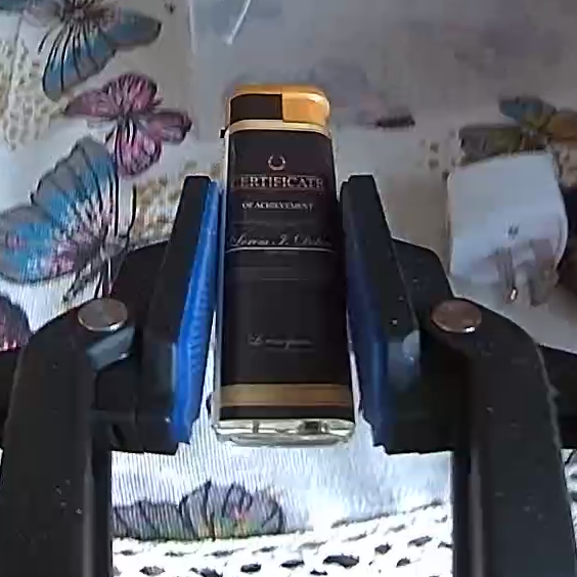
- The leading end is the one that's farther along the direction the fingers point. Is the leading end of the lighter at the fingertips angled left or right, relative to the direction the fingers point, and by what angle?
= 2 degrees left
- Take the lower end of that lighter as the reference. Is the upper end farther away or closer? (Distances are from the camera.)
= farther away
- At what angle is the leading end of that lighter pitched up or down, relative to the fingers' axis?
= 23 degrees up
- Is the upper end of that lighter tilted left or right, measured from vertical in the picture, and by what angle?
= 2 degrees left
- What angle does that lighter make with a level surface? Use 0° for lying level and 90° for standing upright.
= 4 degrees
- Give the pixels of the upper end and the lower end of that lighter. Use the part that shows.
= (274, 86) and (289, 446)
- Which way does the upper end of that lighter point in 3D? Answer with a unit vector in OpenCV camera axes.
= (-0.04, -0.87, 0.48)
